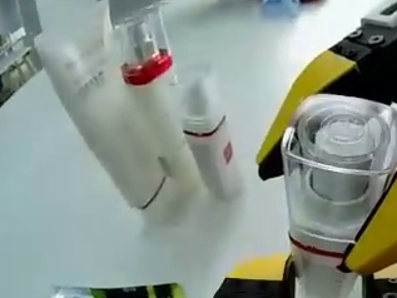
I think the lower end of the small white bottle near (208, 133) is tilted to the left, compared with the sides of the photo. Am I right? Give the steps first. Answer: Ends: lower (228, 198); upper (193, 68)
Result: No
